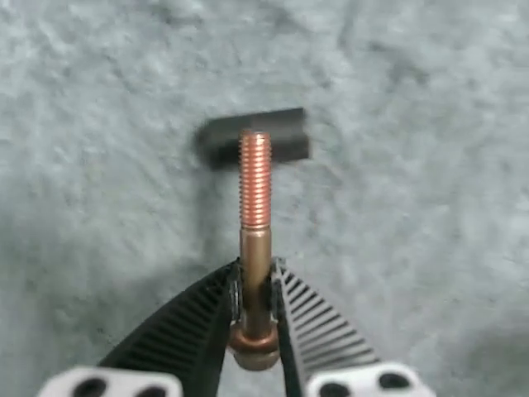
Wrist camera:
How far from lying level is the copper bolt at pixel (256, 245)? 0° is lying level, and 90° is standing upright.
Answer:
10 deg
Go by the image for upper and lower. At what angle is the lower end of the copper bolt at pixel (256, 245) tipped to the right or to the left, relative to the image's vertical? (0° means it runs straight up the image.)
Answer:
0 deg
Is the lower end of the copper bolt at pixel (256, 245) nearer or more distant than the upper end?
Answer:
more distant
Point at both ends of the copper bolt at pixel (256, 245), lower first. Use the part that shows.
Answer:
(255, 370) and (257, 131)
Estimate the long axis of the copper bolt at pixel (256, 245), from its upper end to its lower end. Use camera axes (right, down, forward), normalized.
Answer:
(-0.01, 0.97, 0.23)
